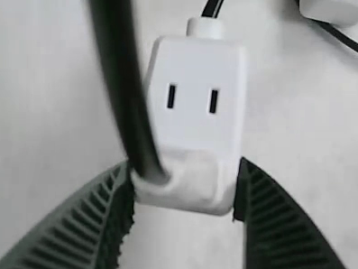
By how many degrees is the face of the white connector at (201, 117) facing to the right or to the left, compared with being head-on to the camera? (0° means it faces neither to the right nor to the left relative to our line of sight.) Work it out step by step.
Normal (right, down, forward): (-0.08, -0.18, -0.98)
Result: 1° to the left
